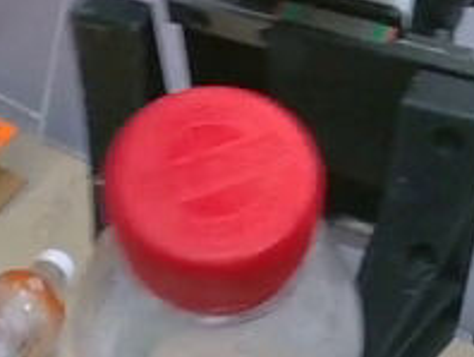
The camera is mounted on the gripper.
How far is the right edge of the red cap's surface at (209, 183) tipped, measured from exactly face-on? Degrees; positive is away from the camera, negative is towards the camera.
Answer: -2
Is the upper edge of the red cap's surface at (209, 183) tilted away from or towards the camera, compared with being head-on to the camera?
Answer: Away
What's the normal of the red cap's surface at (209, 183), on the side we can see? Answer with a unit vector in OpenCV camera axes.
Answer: (0.00, -0.57, -0.82)
